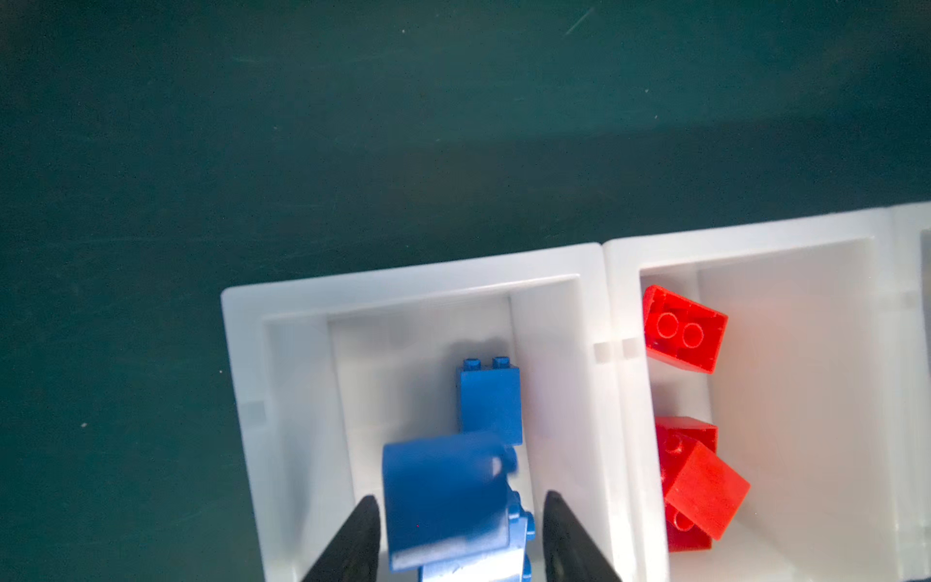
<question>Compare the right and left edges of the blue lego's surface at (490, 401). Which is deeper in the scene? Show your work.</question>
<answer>Normal (right, down, forward): (0.15, -0.05, -0.99)
Result: Right.</answer>
